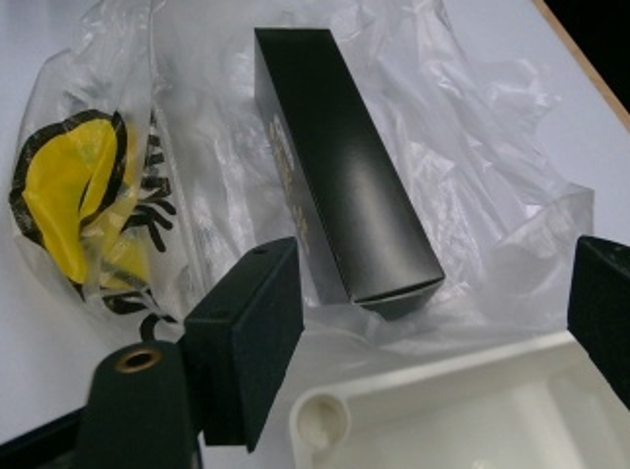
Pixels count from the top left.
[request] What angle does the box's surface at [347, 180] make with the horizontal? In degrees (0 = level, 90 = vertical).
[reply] 2 deg.
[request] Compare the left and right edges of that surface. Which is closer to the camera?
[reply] The left edge.
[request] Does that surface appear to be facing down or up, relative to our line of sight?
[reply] Up.
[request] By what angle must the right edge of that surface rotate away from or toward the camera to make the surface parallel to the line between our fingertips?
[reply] Turn it toward the camera by 16 deg.
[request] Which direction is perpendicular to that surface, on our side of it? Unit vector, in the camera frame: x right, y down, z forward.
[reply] x=0.12, y=-0.50, z=-0.86
